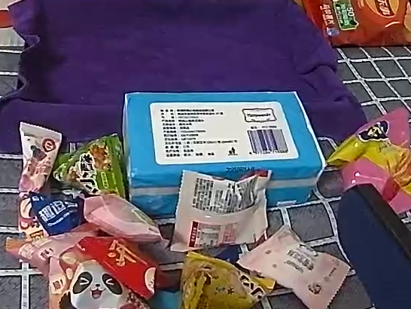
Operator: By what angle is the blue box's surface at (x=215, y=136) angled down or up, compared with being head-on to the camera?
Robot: up by 42°
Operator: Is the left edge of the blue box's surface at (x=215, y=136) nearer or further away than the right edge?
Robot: nearer
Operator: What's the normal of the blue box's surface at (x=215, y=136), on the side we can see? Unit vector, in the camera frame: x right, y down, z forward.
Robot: (0.16, -0.62, -0.77)
